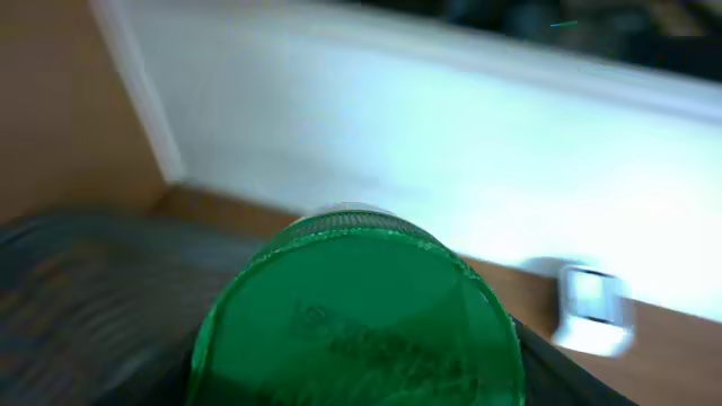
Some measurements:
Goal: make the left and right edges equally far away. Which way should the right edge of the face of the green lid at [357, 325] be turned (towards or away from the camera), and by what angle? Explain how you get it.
Normal (right, down, forward): [0.13, -0.02, -0.99]
Result: Turn it 7° towards the camera.

